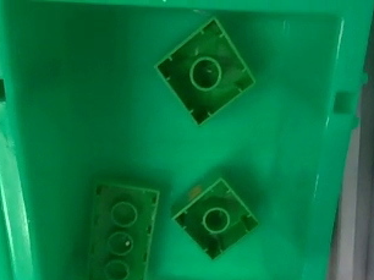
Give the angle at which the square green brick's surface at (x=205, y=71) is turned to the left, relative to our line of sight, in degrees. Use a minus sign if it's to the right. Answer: -2
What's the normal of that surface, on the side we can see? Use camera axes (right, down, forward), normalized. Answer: x=0.00, y=0.12, z=-0.99
